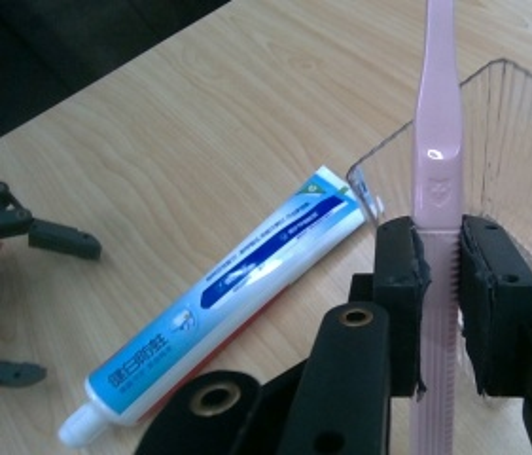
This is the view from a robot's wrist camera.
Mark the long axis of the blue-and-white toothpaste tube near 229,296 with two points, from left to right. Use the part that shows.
66,444 and 349,188

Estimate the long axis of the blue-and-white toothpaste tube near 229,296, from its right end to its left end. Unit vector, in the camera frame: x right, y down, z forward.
[-0.73, 0.66, -0.18]

